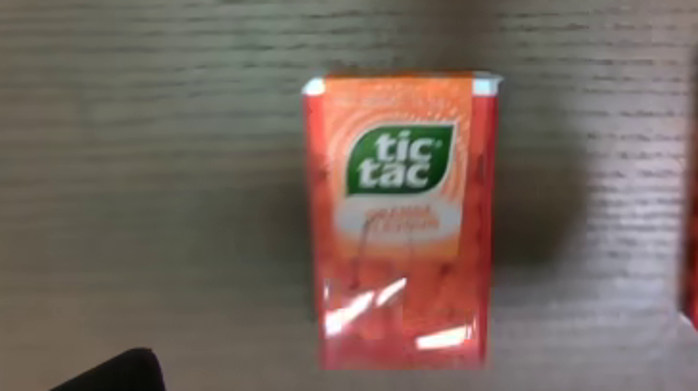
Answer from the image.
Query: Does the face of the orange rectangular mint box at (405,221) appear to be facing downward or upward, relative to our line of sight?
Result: Downward.
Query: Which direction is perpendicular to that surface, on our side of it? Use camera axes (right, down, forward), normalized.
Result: [-0.10, 0.30, -0.95]
